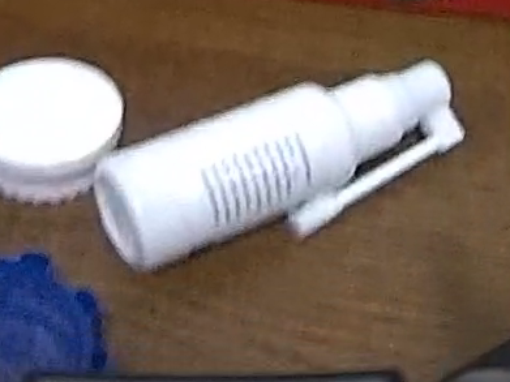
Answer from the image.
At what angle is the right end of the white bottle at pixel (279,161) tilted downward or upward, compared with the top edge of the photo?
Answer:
Upward by 17°
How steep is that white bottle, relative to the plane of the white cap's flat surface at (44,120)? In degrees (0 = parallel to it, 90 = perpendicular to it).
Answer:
9°
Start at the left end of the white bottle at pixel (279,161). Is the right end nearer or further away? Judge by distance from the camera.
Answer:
Further away
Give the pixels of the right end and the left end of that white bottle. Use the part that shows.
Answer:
(456,102) and (99,214)
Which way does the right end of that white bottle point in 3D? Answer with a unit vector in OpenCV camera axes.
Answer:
(0.83, -0.27, 0.49)
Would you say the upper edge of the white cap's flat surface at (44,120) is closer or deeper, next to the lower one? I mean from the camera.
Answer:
Deeper
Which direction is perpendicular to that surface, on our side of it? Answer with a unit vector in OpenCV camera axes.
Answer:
(0.04, -0.67, -0.75)
